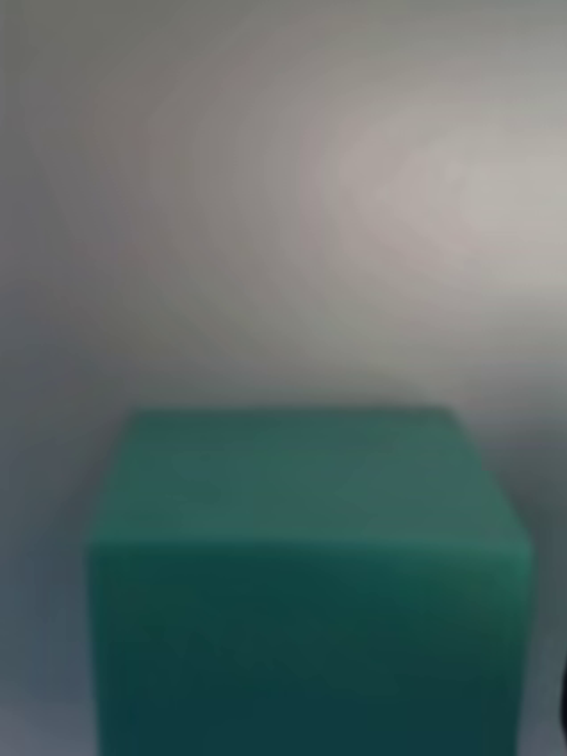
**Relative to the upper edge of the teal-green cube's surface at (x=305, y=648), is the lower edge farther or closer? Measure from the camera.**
farther

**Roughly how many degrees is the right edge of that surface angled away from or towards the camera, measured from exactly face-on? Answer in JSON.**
{"direction": "away", "degrees": 3}

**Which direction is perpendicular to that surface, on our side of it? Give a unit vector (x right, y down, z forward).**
x=0.03, y=0.25, z=-0.97

